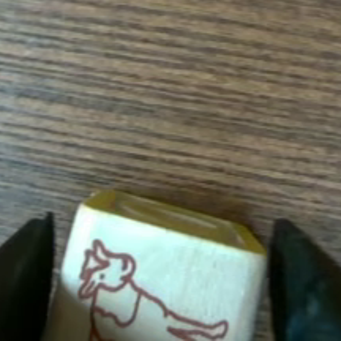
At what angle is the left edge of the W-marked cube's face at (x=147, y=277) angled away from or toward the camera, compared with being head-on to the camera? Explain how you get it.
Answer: Normal (right, down, forward): x=-0.03, y=0.00, z=-1.00
Result: 4 degrees away
